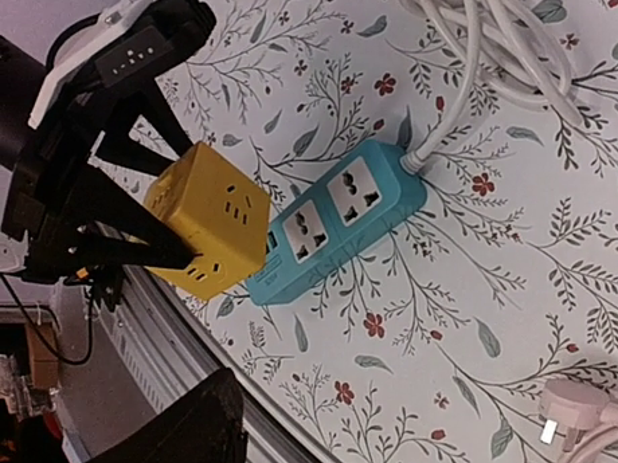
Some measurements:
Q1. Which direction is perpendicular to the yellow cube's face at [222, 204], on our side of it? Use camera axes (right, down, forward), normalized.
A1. (0.71, -0.44, -0.55)

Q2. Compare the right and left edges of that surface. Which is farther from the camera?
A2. the right edge

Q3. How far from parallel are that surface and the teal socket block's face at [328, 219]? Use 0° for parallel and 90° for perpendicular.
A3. 85°

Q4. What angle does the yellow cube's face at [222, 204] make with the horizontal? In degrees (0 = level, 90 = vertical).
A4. 85°

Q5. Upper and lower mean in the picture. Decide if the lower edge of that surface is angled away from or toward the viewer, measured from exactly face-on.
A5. toward the viewer

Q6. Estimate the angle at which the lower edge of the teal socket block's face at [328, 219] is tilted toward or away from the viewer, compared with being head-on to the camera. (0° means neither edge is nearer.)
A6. 3° toward the viewer

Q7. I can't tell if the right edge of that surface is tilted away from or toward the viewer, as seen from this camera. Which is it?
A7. toward the viewer

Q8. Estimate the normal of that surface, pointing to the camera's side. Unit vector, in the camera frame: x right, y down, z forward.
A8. (-0.69, -0.02, -0.72)

